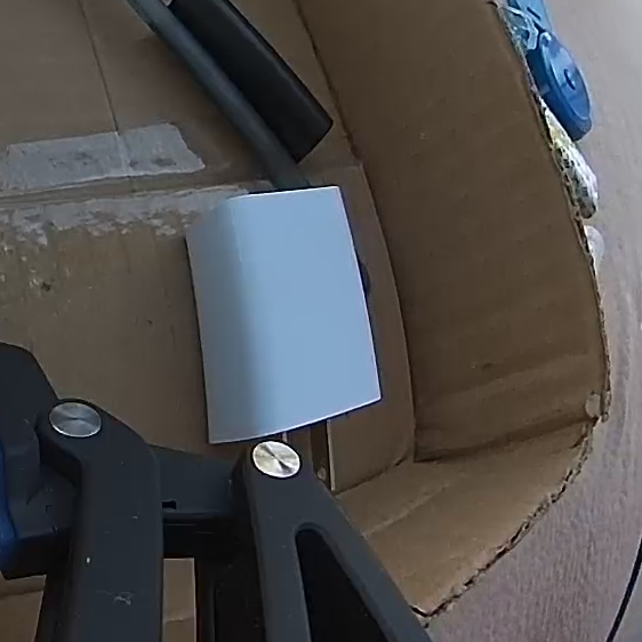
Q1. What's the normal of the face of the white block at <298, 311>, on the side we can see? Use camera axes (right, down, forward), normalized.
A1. [0.60, -0.23, -0.77]

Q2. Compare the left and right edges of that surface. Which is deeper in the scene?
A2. right

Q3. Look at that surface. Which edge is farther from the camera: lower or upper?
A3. upper

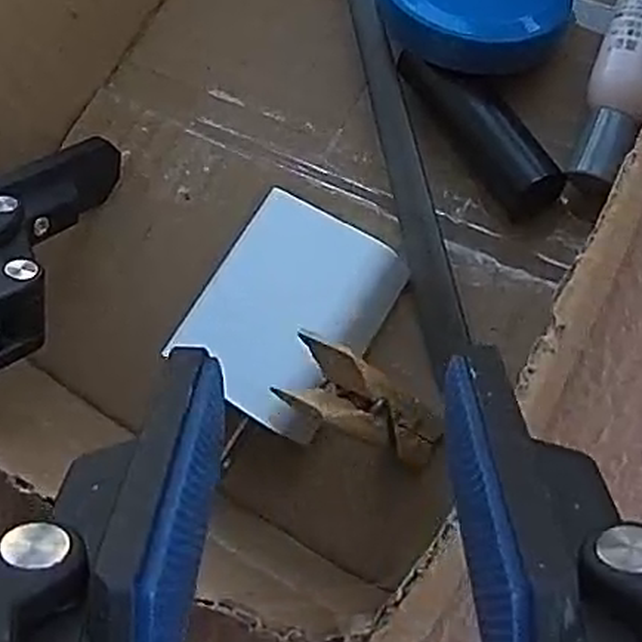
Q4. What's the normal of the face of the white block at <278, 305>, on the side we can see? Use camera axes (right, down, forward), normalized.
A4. [-0.31, -0.32, -0.89]

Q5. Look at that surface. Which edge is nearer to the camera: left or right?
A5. right

